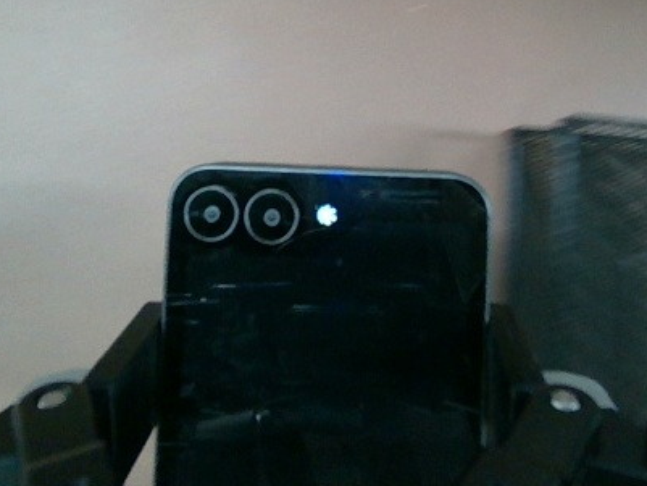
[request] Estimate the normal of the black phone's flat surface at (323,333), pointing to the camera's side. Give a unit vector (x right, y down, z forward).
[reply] (-0.06, 0.14, -0.99)
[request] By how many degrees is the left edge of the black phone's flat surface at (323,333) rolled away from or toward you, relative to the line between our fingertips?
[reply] 0°
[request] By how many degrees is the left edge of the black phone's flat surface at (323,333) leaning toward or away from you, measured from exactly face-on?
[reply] 4° away from me
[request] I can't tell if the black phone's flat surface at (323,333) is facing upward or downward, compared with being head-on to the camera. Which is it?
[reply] Downward
